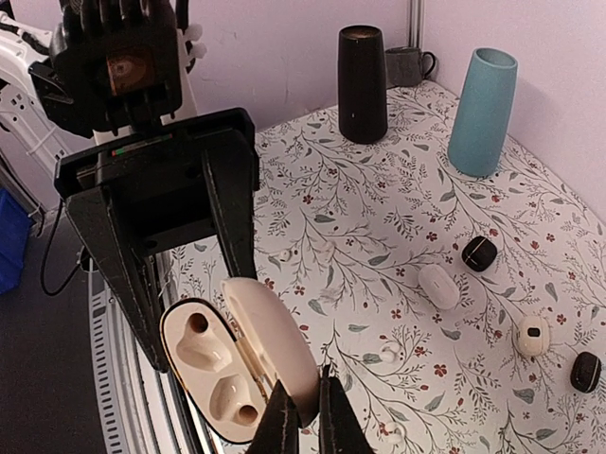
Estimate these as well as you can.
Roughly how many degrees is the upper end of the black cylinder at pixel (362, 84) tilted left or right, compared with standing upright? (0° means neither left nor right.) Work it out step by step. Ends: upper (361, 25); lower (361, 143)
Axis, lower to upper (right, down, forward): [-0.11, -0.62, -0.77]
Up: [-0.13, -0.60, -0.79]
Result: 1° right.
